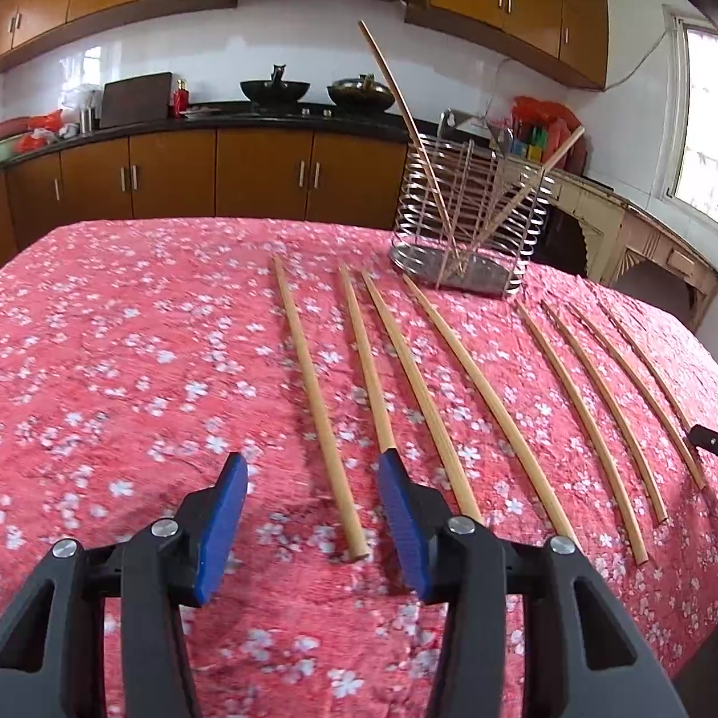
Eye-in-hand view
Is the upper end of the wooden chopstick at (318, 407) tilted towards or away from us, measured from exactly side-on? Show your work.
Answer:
Ends: upper (275, 256); lower (360, 558)
Axis, lower to upper (right, down, forward): [-0.29, -0.62, 0.73]
Result: away
